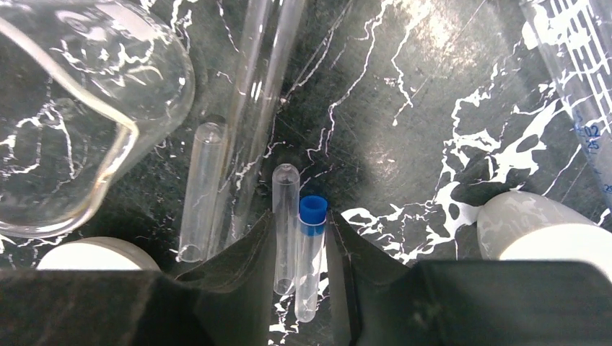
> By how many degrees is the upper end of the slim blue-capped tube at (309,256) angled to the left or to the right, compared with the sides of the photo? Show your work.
Ends: upper (314,195); lower (304,322)
Result: 5° to the right
